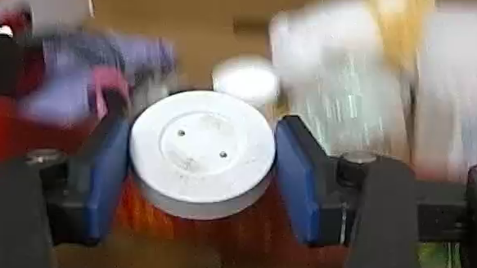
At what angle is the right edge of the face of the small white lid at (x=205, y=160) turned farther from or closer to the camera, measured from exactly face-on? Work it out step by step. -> Normal (right, down, forward): [0.04, -0.62, -0.78]
Result: 0°
